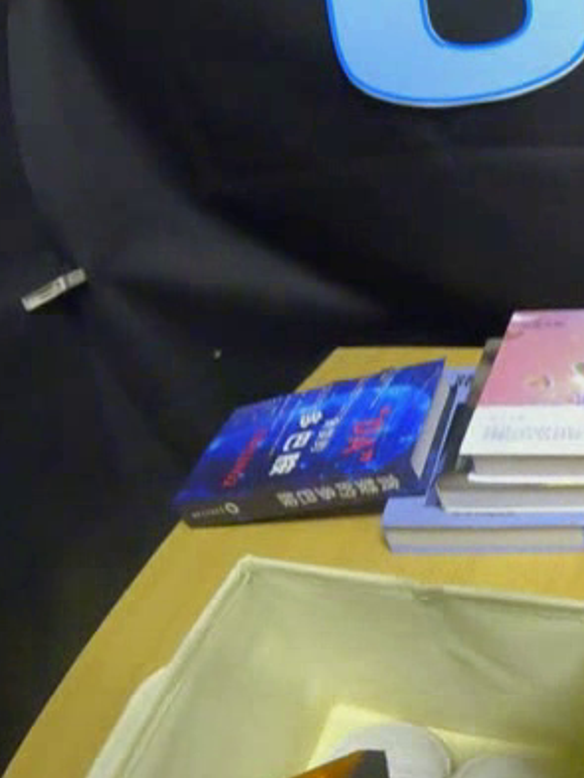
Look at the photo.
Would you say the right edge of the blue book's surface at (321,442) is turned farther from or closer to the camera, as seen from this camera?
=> closer to the camera
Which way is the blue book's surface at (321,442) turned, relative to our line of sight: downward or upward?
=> upward
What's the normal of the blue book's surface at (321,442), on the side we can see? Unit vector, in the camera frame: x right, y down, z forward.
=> x=-0.48, y=-0.79, z=-0.39
